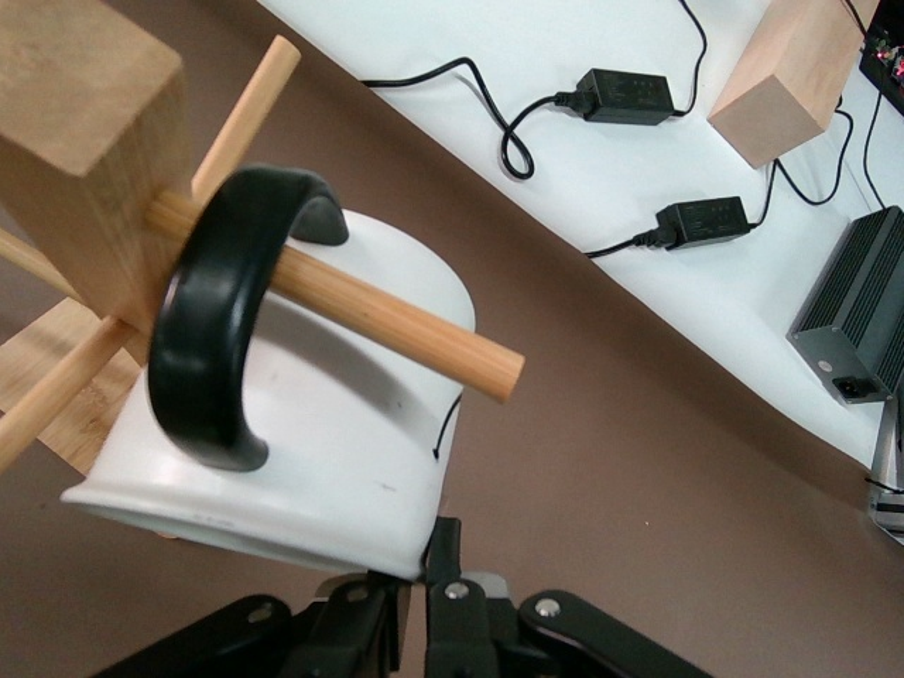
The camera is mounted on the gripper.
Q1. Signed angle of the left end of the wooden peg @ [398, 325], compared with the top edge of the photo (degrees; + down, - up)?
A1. -26

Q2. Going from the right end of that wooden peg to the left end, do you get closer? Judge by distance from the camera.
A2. No.

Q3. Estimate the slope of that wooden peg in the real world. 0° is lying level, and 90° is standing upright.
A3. 22°.

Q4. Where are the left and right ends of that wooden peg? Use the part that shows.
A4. [275, 265] and [516, 382]

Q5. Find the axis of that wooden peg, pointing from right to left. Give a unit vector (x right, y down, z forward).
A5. [-0.89, -0.43, 0.12]

